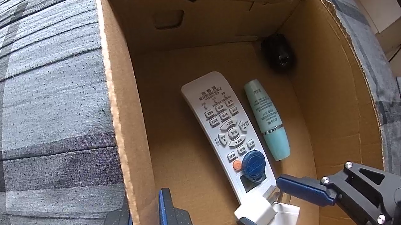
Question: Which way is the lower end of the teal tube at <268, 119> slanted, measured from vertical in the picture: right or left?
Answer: right

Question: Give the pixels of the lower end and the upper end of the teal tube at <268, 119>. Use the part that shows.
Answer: <282, 159> and <250, 81>

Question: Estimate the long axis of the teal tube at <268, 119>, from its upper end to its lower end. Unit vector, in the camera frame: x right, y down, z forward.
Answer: [0.38, 0.90, -0.21]

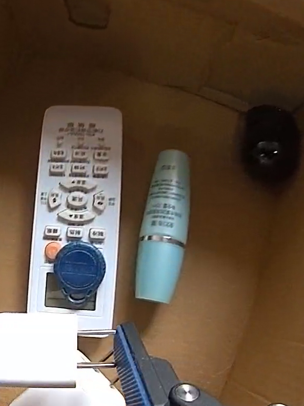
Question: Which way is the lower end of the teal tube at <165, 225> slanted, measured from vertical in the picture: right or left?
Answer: left

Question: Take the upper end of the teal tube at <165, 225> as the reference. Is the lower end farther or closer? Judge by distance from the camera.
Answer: closer

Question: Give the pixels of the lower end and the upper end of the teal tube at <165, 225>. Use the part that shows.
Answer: <152, 301> and <174, 149>

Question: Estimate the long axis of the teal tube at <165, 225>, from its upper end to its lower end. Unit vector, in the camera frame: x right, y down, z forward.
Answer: [-0.15, 0.93, -0.34]

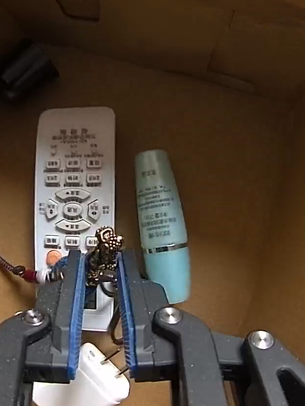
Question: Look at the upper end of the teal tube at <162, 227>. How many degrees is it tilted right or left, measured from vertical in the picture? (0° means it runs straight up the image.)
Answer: 10 deg left

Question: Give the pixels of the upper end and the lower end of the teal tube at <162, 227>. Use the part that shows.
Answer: <147, 150> and <175, 303>

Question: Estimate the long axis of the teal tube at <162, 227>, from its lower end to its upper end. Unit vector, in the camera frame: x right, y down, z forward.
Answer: [-0.19, -0.98, 0.11]

